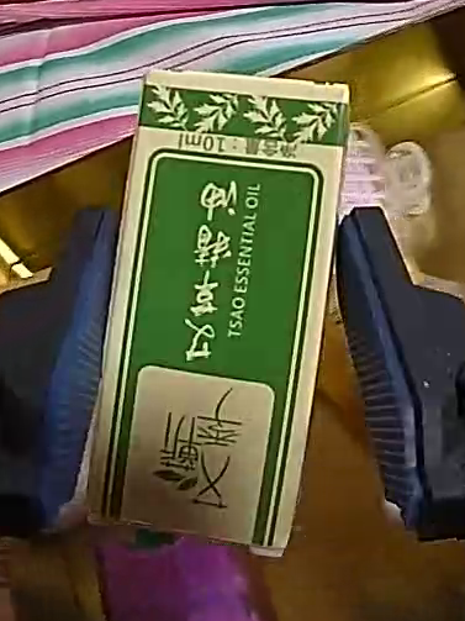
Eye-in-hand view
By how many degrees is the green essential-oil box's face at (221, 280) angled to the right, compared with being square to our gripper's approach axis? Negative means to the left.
-11

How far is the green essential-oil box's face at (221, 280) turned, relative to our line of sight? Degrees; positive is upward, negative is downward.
-1

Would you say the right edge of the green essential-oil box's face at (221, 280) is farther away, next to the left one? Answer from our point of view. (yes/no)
No.

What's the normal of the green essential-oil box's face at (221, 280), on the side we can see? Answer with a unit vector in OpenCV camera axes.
[-0.14, 0.06, -0.99]

